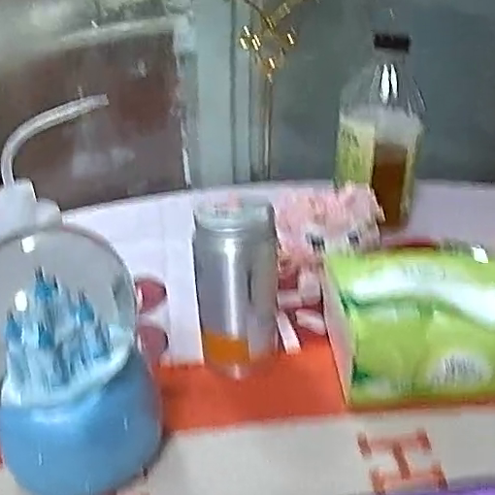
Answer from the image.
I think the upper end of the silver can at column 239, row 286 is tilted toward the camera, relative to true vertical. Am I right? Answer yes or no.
No

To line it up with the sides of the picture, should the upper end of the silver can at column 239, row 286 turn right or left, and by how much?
Turn it right by 1°

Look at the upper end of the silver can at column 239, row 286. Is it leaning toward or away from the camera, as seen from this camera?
Toward the camera

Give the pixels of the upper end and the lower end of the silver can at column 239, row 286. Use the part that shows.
column 238, row 196 and column 242, row 376

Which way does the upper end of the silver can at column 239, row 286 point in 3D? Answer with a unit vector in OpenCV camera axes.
(-0.02, -0.94, -0.33)

